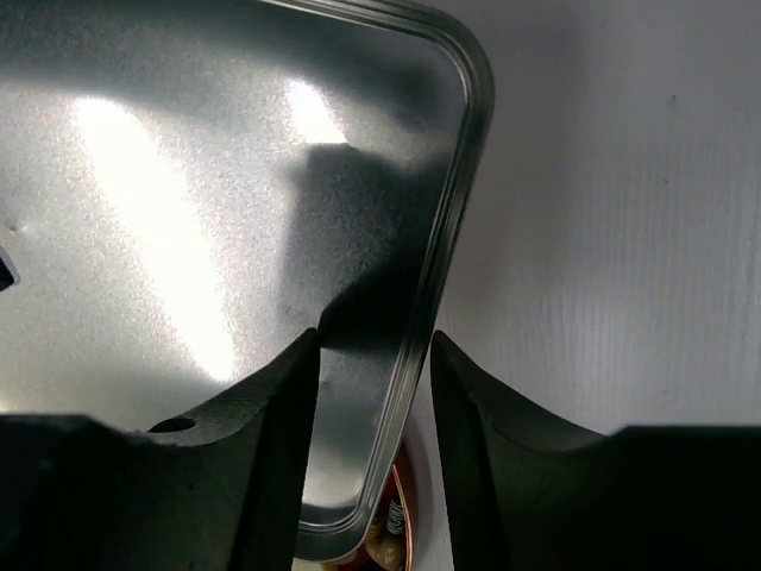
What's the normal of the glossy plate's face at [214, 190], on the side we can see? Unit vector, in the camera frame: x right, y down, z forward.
[-0.14, 0.36, -0.92]
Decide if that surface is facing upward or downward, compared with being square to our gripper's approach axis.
Up.
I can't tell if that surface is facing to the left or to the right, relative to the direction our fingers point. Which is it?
Left.
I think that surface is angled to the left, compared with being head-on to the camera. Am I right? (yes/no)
Yes.
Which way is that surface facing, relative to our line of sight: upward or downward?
Down.
